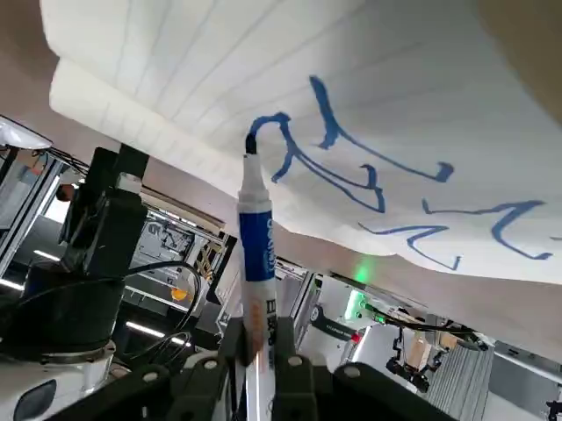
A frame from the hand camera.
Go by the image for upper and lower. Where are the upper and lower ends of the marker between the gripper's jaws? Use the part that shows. (x=251, y=133) and (x=265, y=419)
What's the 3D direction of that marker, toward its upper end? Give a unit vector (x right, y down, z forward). [-0.04, -0.99, -0.14]
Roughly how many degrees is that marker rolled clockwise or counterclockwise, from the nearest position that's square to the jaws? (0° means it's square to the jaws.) Counterclockwise by 2 degrees
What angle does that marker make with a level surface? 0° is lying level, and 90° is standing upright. 59 degrees
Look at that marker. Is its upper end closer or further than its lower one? Closer
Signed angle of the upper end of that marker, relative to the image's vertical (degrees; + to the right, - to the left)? -3
